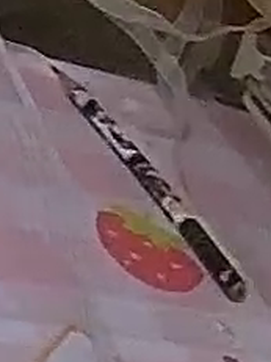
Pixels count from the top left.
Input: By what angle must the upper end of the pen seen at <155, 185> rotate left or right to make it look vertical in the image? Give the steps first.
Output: Ends: upper <60, 76>; lower <243, 300>
Result: Turn it 39 degrees right.
